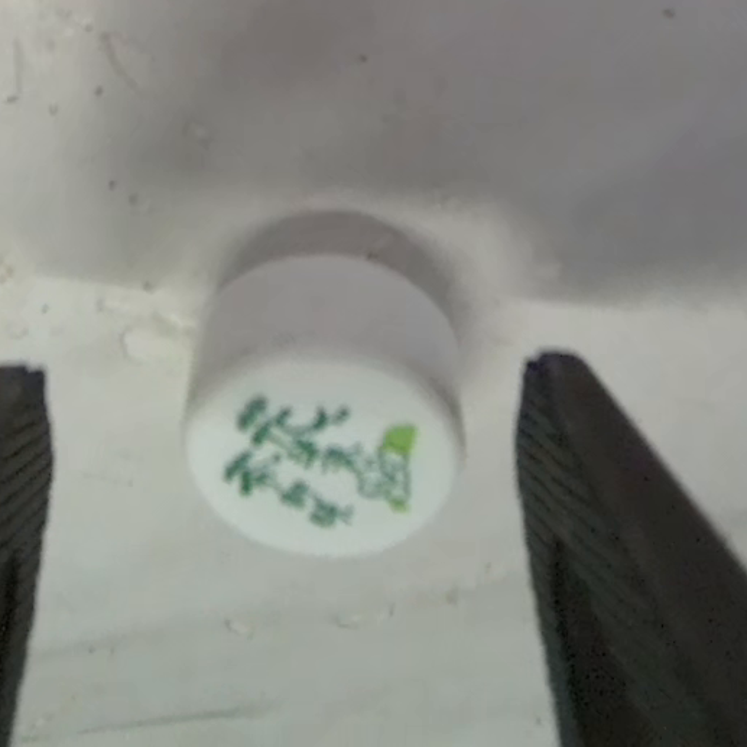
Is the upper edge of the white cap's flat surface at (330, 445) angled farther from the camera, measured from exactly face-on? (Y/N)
N

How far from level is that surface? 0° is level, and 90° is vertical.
2 degrees

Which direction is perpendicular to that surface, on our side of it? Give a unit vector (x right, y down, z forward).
(0.02, 0.72, -0.69)

